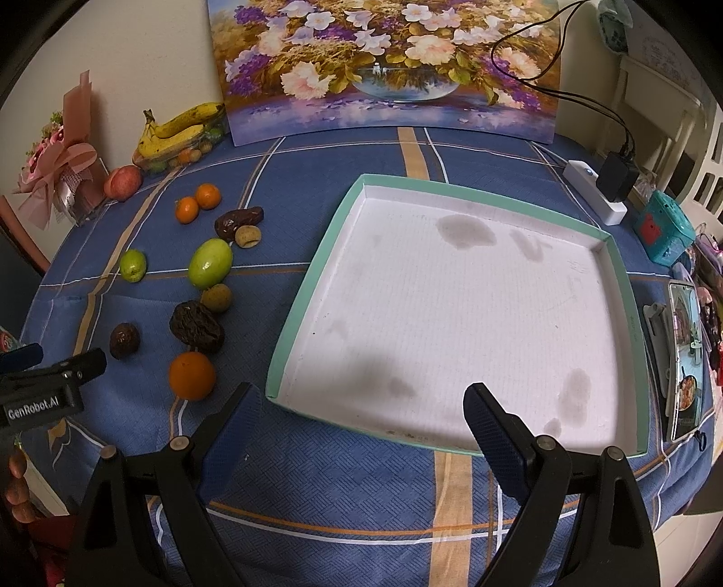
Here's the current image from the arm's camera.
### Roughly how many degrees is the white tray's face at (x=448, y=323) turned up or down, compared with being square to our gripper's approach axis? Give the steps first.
Normal (right, down, forward): (-0.07, -0.54, -0.84)
Fingers: (-0.01, -0.20, 0.98)
Result: 44° up

